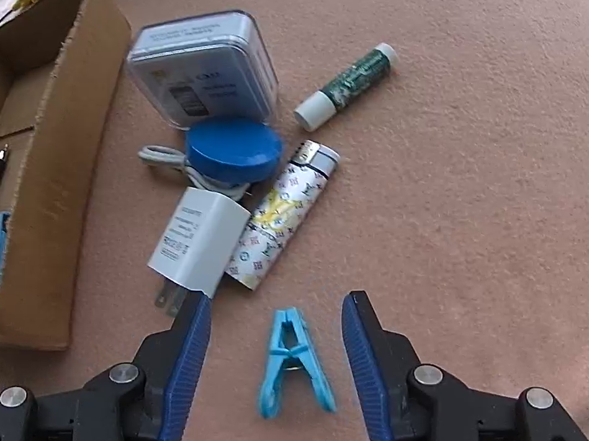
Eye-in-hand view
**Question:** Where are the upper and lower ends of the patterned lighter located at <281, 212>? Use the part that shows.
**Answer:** <323, 144> and <239, 281>

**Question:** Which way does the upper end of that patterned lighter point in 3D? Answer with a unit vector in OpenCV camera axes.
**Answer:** [0.51, -0.84, 0.17]

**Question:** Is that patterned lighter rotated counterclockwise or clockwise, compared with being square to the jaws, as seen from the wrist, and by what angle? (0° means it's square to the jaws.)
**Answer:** Clockwise by 34 deg

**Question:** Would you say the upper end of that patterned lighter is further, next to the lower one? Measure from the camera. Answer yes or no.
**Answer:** Yes

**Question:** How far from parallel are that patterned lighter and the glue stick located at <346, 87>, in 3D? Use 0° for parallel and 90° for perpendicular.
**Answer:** 19 deg

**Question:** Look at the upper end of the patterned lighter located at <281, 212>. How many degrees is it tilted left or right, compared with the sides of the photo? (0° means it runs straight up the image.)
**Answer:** Right by 31 deg

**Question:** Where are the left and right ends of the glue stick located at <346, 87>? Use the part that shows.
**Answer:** <299, 125> and <394, 50>

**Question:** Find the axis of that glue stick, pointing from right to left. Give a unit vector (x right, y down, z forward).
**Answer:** [-0.76, 0.65, -0.07]

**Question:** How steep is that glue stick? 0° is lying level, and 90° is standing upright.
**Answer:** 0 deg

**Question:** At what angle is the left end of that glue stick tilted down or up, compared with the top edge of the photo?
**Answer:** Down by 38 deg

